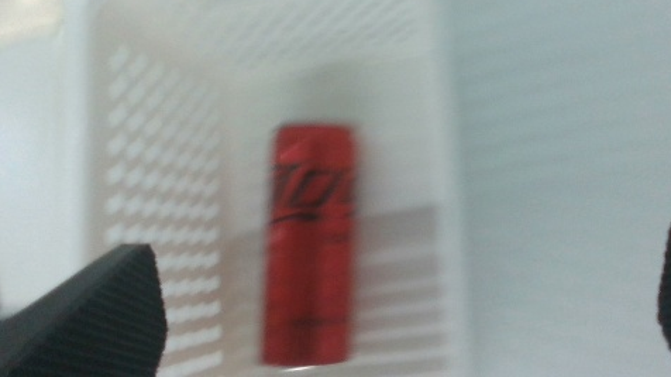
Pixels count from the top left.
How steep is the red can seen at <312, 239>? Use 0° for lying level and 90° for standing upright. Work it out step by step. Ends: upper <315, 122>; lower <308, 366>
Axis, lower to upper (right, down, forward): [0.01, -0.99, 0.16]
Up: [-0.26, -0.07, -0.96]
Result: 5 degrees.
